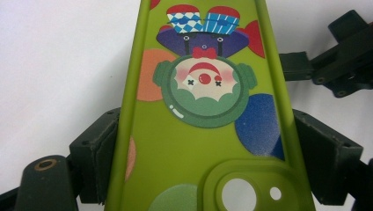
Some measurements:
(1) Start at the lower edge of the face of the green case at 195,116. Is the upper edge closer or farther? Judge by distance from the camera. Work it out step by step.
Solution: Normal (right, down, forward): (0.03, -0.36, -0.93)
Result: farther
